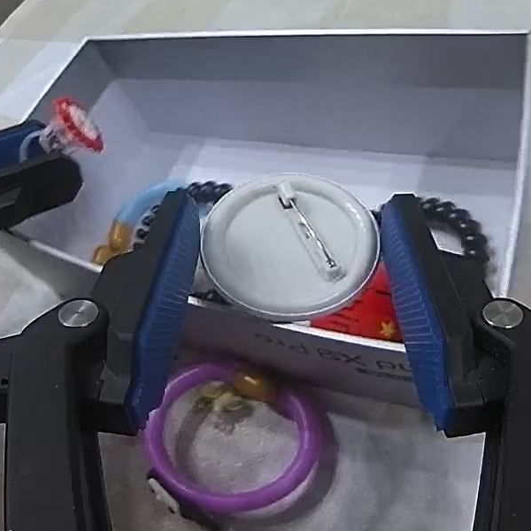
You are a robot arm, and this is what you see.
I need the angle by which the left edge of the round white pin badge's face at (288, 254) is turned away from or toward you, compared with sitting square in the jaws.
Away by 1°

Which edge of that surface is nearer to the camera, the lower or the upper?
Lower

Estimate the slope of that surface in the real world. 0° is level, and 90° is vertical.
21°

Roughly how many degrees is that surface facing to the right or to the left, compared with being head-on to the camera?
Left by 1°

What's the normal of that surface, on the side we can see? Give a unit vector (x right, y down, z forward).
(-0.05, -0.28, -0.96)

